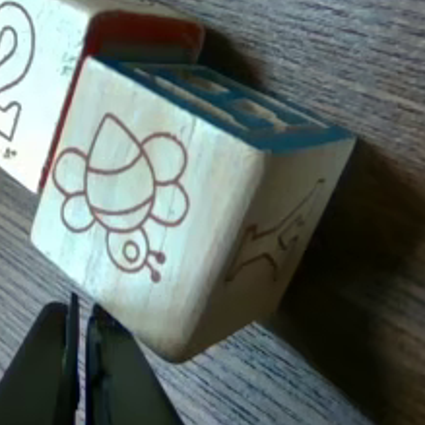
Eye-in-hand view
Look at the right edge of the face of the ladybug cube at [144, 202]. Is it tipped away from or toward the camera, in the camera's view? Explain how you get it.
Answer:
Normal (right, down, forward): [-0.52, 0.16, -0.84]
Result: toward the camera
